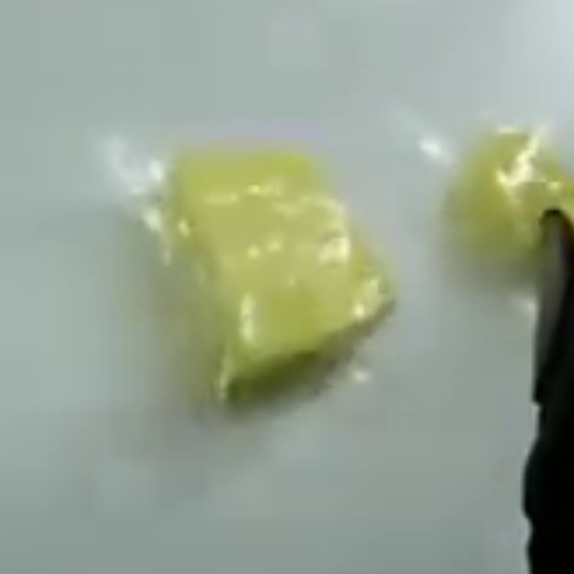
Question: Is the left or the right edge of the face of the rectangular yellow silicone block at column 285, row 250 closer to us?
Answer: Left

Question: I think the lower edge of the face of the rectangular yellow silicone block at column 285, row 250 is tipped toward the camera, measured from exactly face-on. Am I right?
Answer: Yes

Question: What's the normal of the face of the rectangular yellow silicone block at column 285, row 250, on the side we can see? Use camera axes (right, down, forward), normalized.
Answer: [0.48, -0.44, -0.76]

